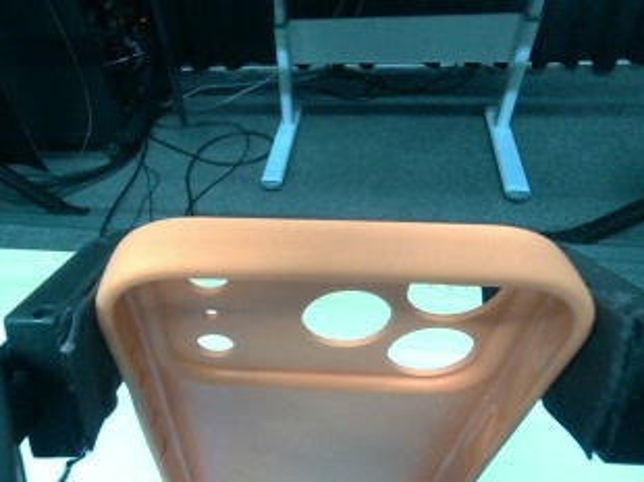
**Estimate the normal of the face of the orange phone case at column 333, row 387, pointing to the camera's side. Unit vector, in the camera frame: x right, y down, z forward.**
x=0.03, y=0.57, z=-0.82

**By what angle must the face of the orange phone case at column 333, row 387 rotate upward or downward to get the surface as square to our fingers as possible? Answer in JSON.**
{"turn": "up", "degrees": 16}

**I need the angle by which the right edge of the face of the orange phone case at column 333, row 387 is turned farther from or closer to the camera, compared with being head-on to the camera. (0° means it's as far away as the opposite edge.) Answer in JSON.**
{"direction": "farther", "degrees": 3}

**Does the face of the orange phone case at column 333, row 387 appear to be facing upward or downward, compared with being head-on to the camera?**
Down.

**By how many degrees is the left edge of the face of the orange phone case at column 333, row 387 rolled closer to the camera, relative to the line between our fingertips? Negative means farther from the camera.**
-4

